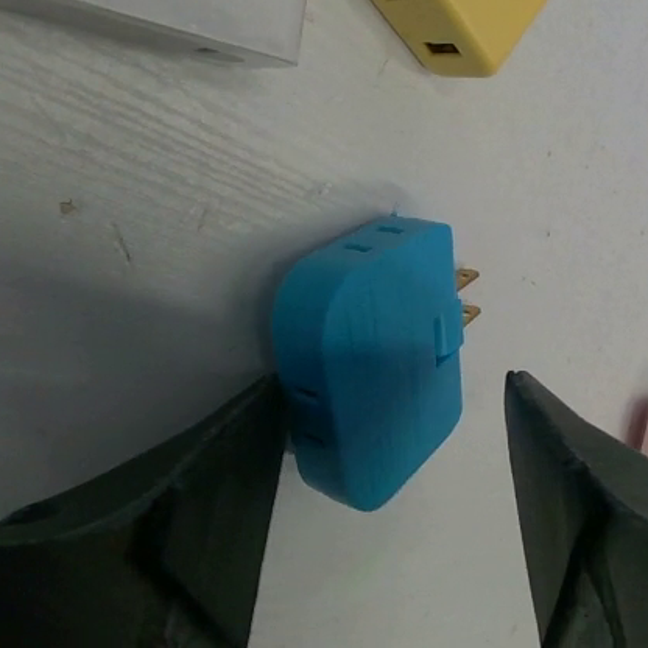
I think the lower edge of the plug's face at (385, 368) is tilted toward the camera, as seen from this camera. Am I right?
no
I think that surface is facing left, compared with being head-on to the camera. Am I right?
no
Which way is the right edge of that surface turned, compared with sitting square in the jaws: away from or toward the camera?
away
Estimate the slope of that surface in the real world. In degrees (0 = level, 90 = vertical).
13 deg
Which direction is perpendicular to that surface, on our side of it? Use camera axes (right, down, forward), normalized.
[0.69, 0.17, -0.70]
